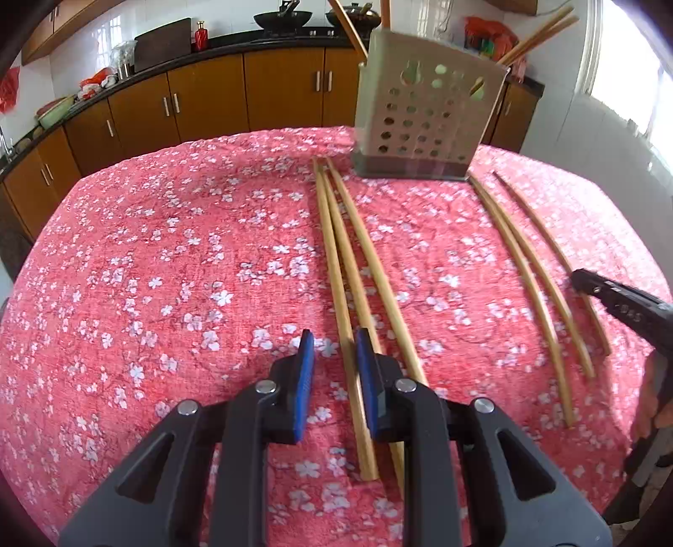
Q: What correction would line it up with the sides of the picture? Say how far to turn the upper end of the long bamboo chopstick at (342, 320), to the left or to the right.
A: Turn it 9° right
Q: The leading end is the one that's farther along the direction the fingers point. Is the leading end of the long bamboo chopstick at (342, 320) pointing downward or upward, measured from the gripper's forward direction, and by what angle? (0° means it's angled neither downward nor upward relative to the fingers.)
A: 38° up
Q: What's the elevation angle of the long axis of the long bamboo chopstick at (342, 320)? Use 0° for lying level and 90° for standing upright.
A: 0°
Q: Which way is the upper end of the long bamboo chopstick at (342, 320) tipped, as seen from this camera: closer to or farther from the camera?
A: Farther
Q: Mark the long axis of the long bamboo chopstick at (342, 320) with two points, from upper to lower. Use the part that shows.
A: (315, 158) and (369, 480)
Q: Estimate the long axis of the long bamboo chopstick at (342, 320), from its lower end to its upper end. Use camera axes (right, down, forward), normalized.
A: x=-0.14, y=-0.79, z=0.60
